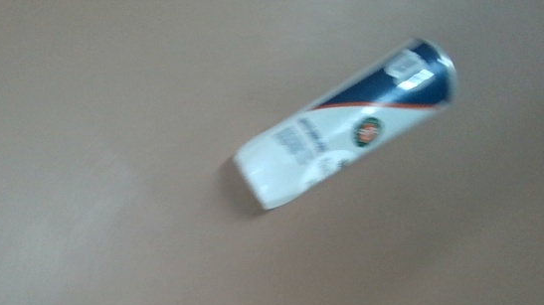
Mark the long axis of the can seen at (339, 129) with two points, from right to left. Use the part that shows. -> (450, 58) and (249, 186)
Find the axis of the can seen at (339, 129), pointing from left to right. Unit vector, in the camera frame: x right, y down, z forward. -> x=0.84, y=-0.53, z=0.11
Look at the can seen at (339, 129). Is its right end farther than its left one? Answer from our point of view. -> yes
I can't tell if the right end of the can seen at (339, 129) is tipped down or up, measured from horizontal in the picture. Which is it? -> up
